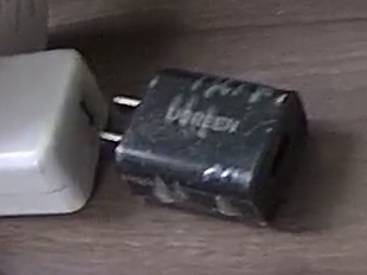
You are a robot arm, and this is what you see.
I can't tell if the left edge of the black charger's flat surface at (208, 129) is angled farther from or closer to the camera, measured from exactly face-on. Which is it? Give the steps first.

Normal (right, down, forward): x=-0.33, y=-0.57, z=-0.76
Result: farther

